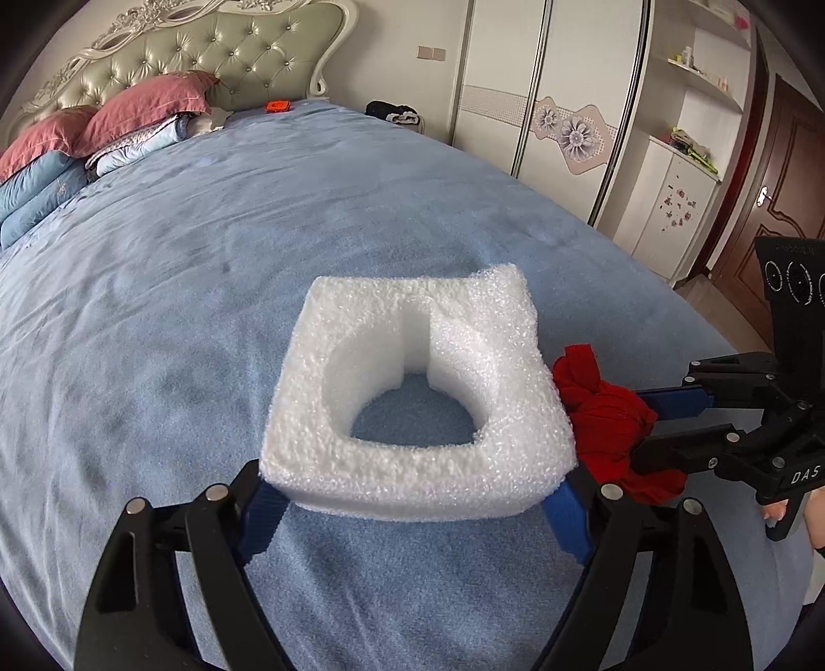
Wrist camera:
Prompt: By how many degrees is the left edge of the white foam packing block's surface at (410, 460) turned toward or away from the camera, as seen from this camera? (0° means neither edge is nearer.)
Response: 0 degrees

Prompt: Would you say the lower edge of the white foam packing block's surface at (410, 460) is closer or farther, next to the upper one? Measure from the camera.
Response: Closer

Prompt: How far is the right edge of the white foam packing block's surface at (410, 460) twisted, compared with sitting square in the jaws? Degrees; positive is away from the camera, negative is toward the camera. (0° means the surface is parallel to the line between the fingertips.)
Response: 0

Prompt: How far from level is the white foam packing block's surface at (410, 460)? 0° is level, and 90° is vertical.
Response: 6 degrees

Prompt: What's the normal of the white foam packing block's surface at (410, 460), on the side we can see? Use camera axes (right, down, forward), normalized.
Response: (0.01, -0.65, -0.76)

